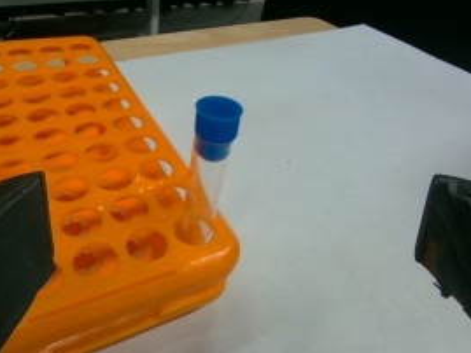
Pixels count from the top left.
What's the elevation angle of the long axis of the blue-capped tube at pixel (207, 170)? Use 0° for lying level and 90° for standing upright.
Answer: 86°
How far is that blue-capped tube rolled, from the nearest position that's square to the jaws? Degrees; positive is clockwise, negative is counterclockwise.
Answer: 7
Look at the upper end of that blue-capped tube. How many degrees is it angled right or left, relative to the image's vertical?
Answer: 11° right
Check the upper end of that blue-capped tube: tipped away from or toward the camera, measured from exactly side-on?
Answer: Toward
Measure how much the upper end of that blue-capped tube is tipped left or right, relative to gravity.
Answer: 0°
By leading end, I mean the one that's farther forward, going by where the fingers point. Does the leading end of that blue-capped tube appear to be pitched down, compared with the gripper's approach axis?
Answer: Yep
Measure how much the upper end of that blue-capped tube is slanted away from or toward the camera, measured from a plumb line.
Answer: 4° toward
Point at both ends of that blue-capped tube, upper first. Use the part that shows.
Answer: (221, 96) and (193, 243)
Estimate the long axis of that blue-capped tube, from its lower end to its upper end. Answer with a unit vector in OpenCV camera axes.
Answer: x=0.18, y=-0.69, z=-0.70
